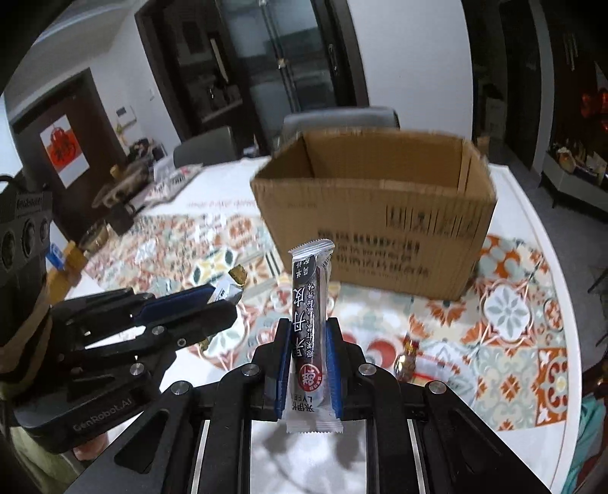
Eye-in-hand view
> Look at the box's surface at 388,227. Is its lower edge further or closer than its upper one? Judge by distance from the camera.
Further.
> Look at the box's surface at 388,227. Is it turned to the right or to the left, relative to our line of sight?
To the left.
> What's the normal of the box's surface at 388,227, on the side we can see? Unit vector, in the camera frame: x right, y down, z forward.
(-0.38, 0.72, -0.58)
